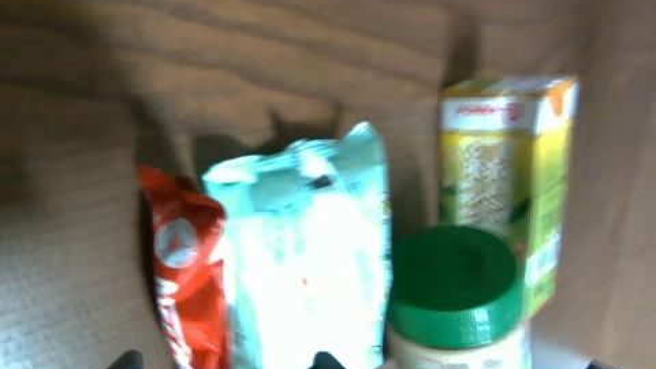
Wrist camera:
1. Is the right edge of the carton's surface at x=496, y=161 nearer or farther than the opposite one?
Nearer.
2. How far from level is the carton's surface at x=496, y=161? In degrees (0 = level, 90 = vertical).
88°.
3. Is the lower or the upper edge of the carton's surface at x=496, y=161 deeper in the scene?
Lower.
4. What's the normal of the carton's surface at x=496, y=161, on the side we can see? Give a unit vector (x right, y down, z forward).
[-0.60, 0.27, -0.76]
